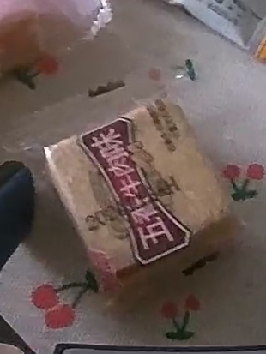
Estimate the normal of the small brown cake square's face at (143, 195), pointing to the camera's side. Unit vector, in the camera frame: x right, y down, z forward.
[-0.04, -0.37, -0.93]

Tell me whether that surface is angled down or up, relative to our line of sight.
up

